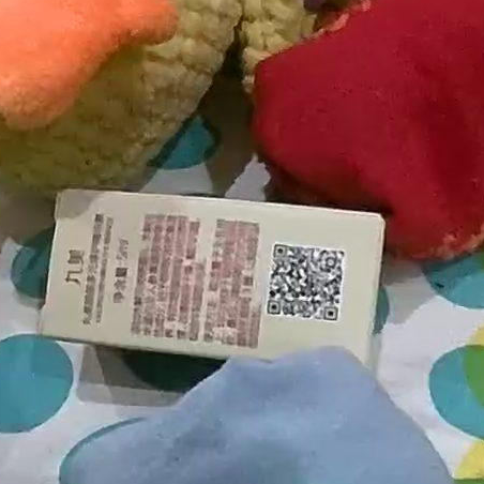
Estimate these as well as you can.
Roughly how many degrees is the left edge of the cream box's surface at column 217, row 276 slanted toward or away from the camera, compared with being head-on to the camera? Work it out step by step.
Normal (right, down, forward): (-0.11, -0.18, -0.98)
Result: 9° away from the camera

